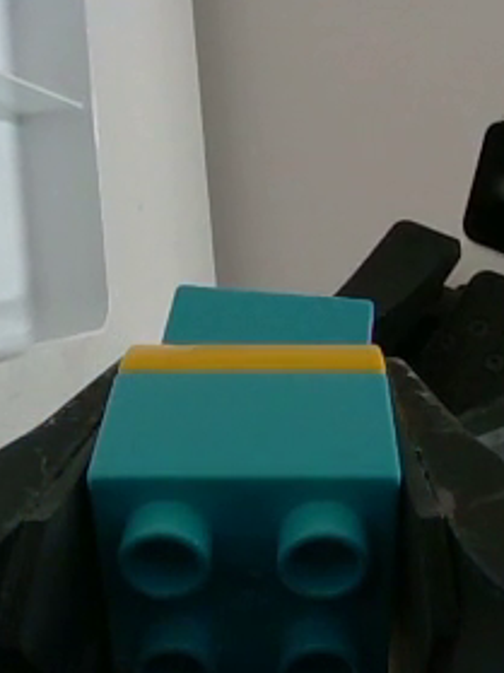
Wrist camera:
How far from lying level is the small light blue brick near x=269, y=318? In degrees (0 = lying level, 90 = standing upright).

78 degrees.

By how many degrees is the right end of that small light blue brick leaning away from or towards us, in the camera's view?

1 degree towards.

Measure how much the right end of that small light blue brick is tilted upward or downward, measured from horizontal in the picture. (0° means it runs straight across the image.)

3 degrees down.

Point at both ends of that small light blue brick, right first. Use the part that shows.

x=372, y=324 and x=165, y=313

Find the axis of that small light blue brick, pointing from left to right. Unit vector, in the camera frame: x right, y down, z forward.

x=1.00, y=0.05, z=-0.04

